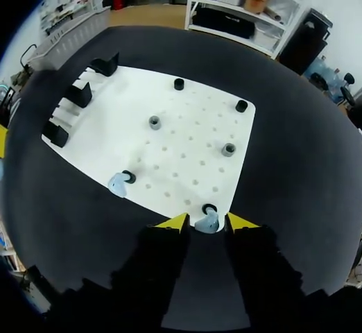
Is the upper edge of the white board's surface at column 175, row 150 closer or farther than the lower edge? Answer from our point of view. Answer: farther
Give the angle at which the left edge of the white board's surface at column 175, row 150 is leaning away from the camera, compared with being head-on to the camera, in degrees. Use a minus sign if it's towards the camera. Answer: 4
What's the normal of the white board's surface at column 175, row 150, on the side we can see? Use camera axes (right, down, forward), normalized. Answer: x=-0.02, y=-0.23, z=-0.97
